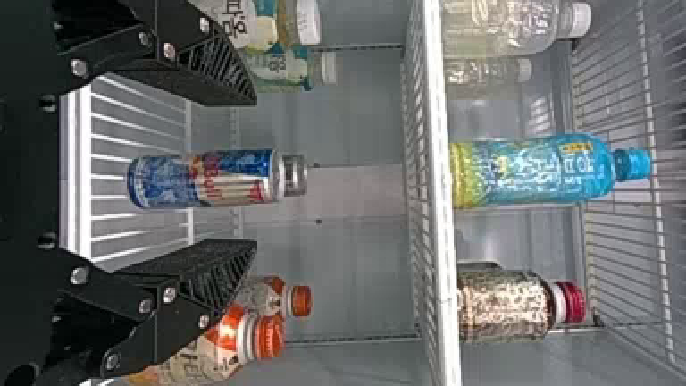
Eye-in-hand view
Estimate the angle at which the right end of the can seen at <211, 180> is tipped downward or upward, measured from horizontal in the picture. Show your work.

Ends: right <284, 176>; left <127, 184>
Result: 3° up

